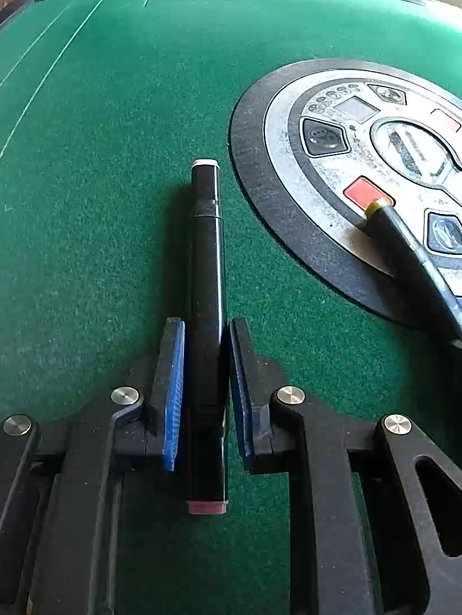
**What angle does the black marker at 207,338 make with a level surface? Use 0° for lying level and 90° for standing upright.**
1 degree.

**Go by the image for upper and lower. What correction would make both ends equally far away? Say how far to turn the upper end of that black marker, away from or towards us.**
Turn it towards us by 24 degrees.

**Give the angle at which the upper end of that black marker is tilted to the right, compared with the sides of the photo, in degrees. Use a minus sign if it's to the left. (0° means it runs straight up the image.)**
0

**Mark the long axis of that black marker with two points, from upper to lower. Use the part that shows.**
207,159 and 206,514

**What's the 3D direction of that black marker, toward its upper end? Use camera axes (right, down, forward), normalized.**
(-0.03, -0.92, 0.40)

